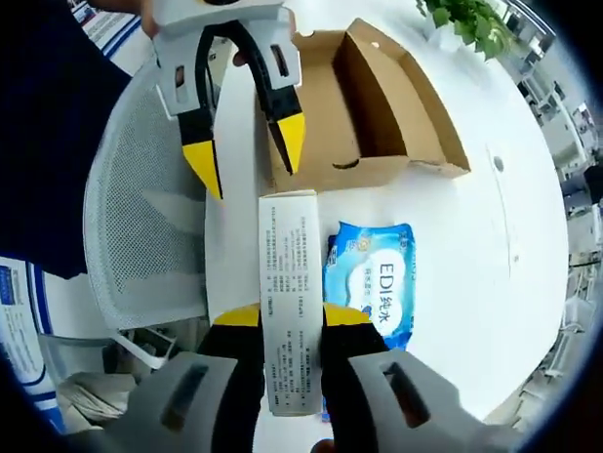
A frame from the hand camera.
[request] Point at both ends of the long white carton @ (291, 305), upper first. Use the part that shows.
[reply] (286, 190) and (297, 416)
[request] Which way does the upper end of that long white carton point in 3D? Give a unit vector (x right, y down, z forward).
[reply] x=-0.05, y=-0.98, z=0.18
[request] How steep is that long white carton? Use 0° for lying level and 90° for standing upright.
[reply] 1°
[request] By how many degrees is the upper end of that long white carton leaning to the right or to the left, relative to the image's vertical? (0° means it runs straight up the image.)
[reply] 3° left
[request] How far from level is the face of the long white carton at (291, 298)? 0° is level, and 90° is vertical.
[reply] 3°
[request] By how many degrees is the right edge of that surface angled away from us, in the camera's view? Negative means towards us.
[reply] -2
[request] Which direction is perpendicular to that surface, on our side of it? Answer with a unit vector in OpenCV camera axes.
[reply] x=0.01, y=-0.18, z=-0.98
